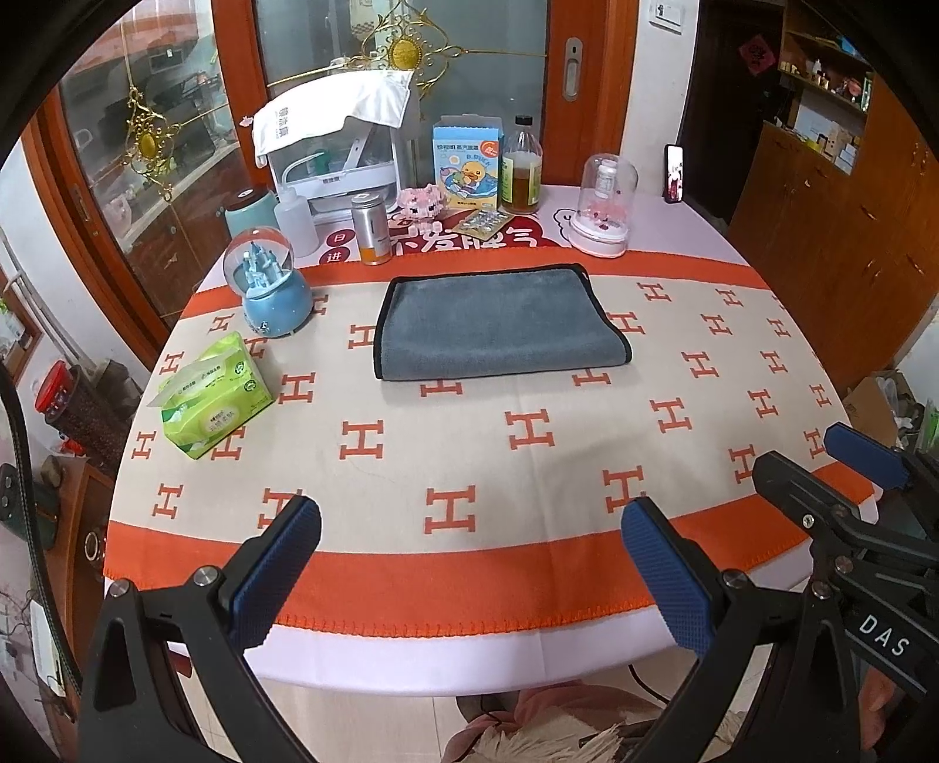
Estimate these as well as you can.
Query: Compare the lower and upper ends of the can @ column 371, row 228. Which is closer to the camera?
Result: Upper
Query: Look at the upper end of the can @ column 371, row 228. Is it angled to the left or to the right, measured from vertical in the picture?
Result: Left
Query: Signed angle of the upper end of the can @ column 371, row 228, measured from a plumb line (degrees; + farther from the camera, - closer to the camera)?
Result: 6
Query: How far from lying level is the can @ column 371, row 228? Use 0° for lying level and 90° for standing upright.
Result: 83 degrees
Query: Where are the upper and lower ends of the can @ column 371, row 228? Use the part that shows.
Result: column 366, row 191 and column 377, row 264
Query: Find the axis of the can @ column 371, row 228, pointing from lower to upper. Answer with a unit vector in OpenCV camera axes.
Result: (-0.01, -0.69, -0.73)
